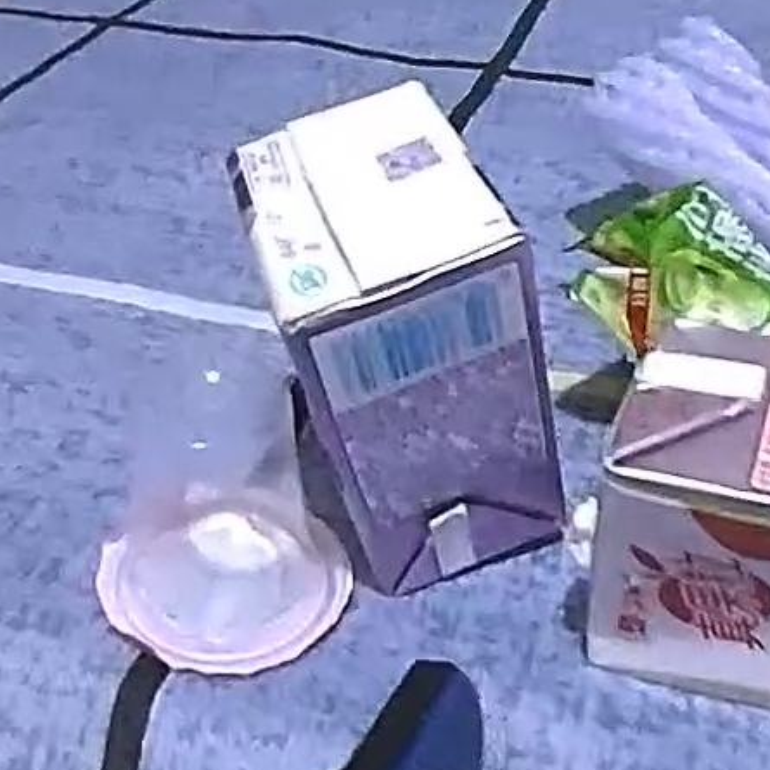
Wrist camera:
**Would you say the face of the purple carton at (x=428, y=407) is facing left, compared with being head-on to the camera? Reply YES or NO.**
NO

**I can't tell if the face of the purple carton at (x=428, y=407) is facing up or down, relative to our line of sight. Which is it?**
Down

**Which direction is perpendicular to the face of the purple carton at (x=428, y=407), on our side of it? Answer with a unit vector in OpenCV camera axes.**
x=0.30, y=0.63, z=-0.71

